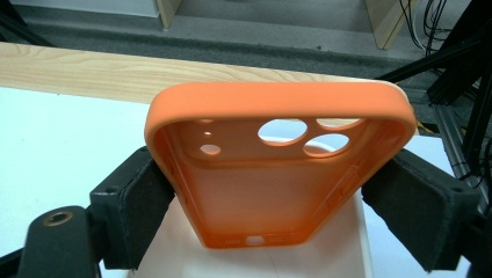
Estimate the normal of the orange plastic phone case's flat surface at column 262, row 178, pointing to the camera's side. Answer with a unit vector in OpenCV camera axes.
x=0.03, y=0.79, z=-0.61

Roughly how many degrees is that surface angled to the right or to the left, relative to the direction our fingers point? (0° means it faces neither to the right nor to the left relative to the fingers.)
2 degrees right

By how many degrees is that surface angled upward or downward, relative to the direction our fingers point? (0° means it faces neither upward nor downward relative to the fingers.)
35 degrees down

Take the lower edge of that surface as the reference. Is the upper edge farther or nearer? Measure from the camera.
nearer

